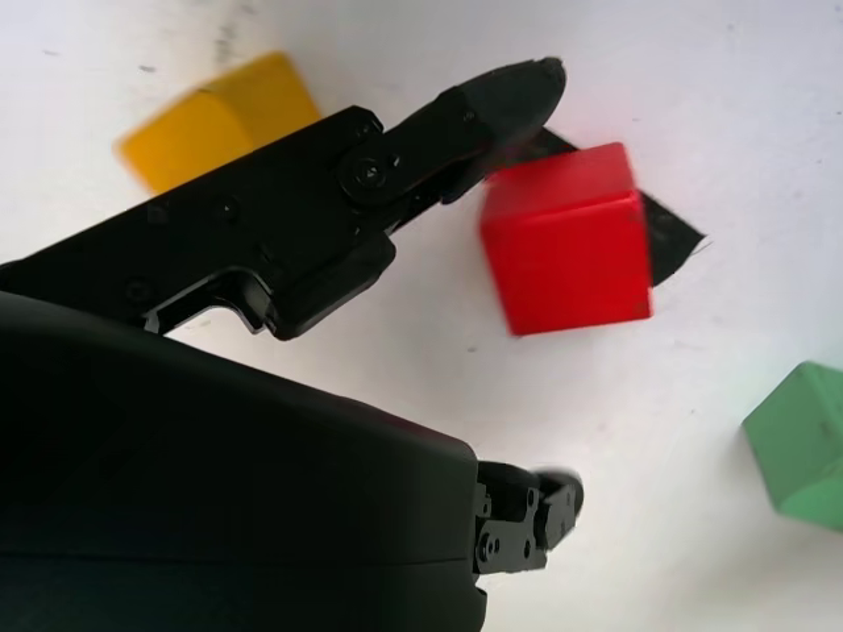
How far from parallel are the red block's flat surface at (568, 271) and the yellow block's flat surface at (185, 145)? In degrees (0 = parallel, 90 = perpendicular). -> 4 deg
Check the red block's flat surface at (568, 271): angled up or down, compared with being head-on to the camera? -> Down
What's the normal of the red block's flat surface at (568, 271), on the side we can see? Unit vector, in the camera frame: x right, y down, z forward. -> (-0.23, 0.65, -0.73)
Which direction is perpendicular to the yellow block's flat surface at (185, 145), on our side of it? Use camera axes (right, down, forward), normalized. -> (-0.22, 0.60, -0.77)
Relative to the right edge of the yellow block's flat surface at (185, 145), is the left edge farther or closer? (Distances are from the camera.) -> Farther
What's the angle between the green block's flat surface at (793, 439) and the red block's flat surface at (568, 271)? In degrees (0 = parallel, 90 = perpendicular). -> 87 deg
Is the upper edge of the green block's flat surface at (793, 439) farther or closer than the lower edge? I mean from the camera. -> Farther
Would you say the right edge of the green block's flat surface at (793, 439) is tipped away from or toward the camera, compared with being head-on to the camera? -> Toward
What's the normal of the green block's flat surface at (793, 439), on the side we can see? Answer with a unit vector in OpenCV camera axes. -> (-0.97, -0.25, 0.03)
